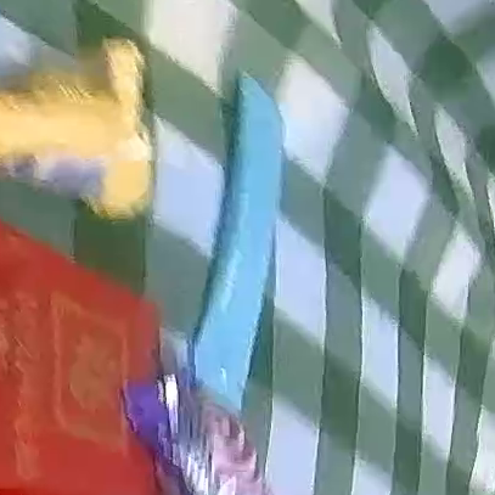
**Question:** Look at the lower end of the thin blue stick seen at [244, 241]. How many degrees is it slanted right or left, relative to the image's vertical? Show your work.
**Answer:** Ends: lower [214, 399]; upper [261, 80]
Result: Left by 8 deg

